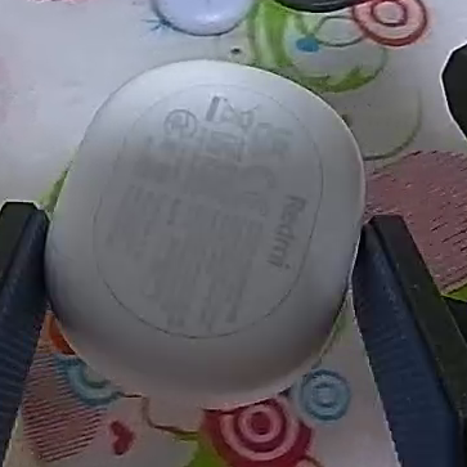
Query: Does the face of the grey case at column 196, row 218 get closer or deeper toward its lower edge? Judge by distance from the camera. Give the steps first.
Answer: Normal (right, down, forward): [0.05, -0.23, -0.97]
Result: closer
